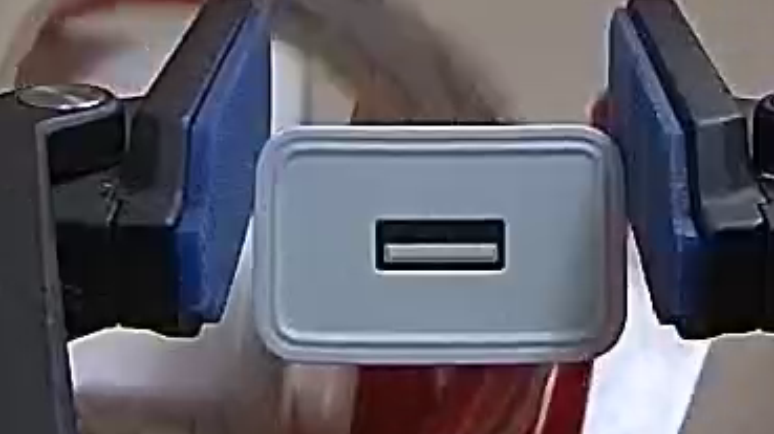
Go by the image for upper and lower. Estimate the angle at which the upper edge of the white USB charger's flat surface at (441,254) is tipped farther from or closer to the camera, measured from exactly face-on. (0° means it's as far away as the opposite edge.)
1 deg farther.
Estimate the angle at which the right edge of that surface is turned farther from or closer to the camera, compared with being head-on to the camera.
1 deg closer.
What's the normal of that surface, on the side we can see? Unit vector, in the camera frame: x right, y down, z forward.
(-0.05, -0.03, -1.00)
